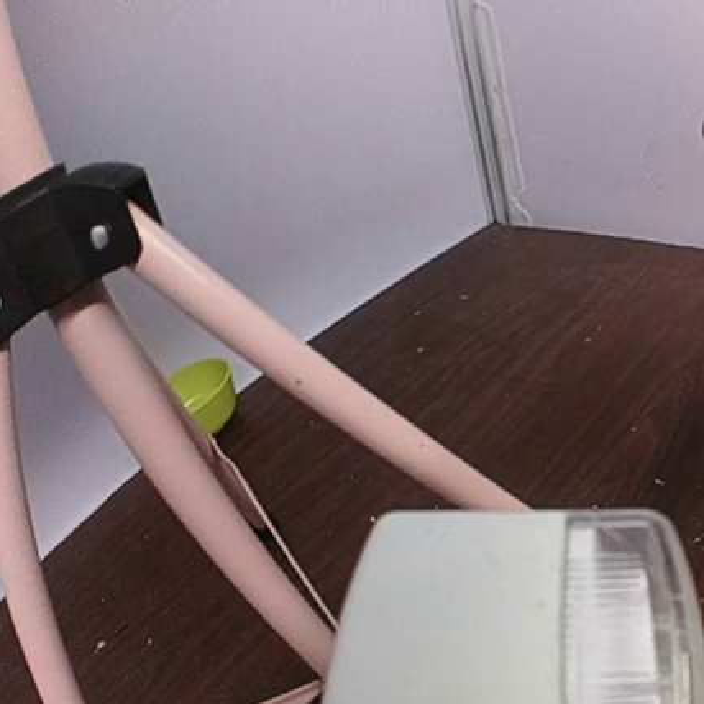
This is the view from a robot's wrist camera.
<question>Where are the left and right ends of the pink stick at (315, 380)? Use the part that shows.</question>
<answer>(121, 226) and (515, 522)</answer>
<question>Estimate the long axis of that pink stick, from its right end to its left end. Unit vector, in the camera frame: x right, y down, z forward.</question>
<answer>[-0.76, -0.60, -0.26]</answer>
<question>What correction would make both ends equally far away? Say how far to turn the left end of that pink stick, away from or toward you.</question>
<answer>Turn it 17 deg away from me.</answer>
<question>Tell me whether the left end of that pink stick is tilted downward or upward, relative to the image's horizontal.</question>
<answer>Up.</answer>
